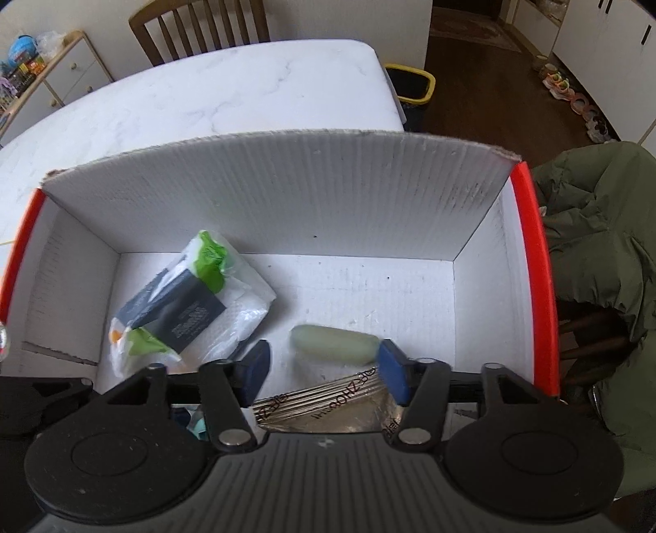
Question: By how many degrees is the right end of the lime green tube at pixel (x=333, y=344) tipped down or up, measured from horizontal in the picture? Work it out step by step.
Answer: Ends: right (x=377, y=354); left (x=290, y=334)
Result: down by 13°

